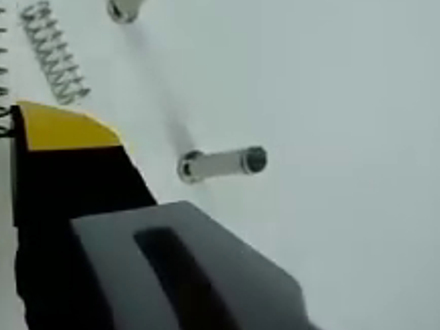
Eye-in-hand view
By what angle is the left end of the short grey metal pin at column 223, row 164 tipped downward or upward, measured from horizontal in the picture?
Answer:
Down by 7°
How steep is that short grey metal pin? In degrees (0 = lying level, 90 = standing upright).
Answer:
88°
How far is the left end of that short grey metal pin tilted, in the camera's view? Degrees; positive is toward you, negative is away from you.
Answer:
-58
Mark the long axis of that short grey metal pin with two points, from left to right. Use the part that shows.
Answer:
column 179, row 168 and column 266, row 157
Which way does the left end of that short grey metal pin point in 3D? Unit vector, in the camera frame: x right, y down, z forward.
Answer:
x=-0.53, y=0.03, z=0.85
